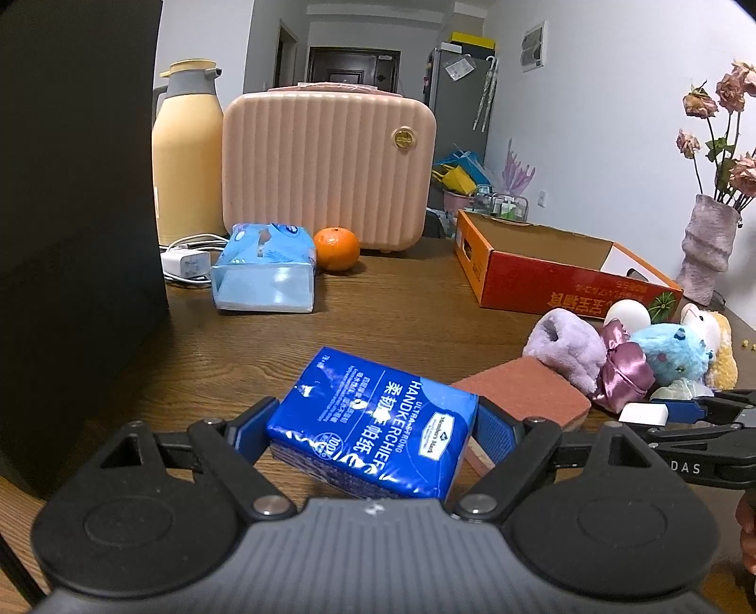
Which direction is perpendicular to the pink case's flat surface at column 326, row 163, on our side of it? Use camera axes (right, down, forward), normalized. (0.06, 0.47, -0.88)
